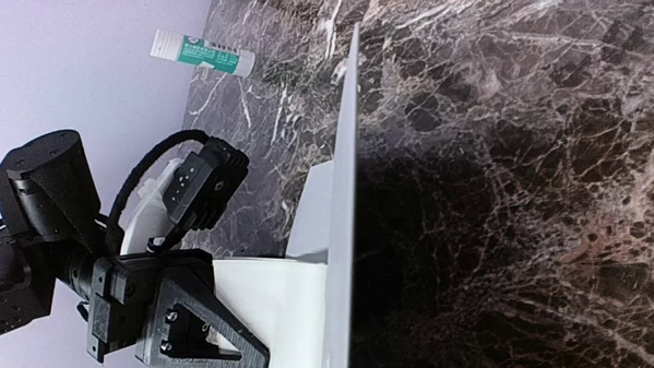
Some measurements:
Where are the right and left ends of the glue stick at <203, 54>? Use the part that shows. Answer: <253, 67> and <153, 43>
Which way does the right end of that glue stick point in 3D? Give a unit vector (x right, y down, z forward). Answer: (0.83, 0.17, 0.53)
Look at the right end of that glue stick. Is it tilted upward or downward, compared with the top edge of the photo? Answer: down
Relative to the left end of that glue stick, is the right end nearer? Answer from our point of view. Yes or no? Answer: no
